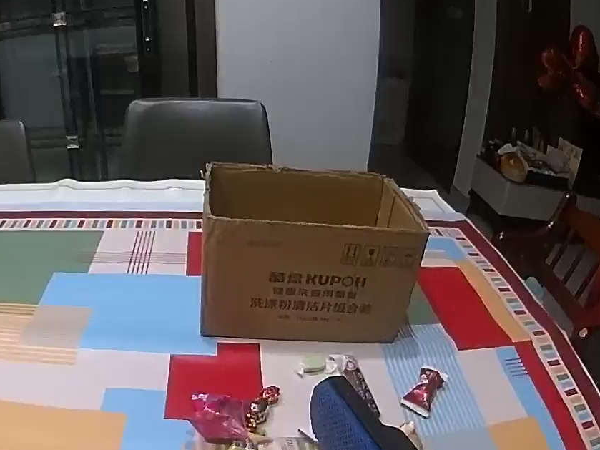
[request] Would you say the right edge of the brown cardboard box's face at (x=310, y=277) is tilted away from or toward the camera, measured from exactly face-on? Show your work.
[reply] Normal (right, down, forward): [0.12, 0.49, -0.86]
Result: away
